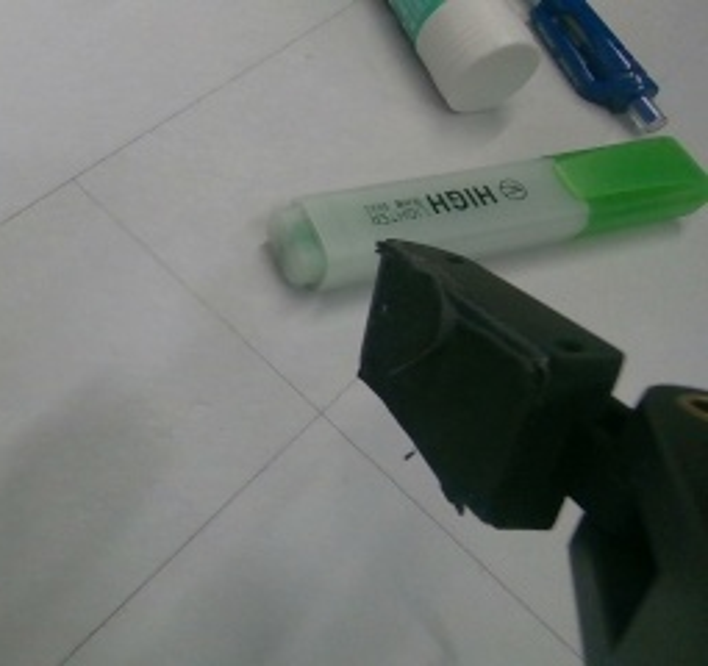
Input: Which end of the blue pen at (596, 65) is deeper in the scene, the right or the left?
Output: left
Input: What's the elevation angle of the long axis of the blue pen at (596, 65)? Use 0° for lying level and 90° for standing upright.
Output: 3 deg
